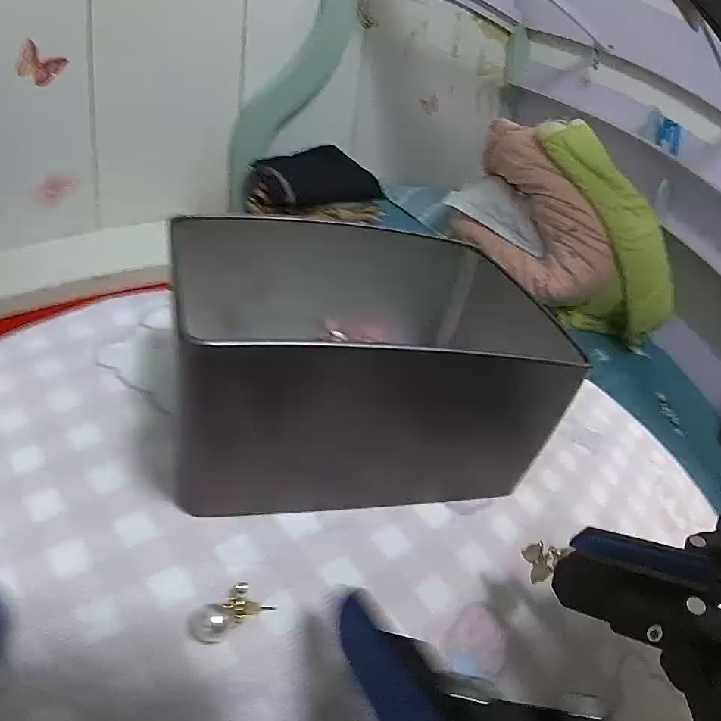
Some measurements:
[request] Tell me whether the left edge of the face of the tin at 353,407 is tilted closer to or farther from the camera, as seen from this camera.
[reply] closer
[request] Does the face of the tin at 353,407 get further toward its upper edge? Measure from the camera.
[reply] no
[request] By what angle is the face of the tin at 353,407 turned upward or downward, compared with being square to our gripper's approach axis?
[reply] 33 degrees down
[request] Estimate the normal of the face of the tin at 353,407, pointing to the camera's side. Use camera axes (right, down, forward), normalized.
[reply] [0.32, 0.59, -0.74]
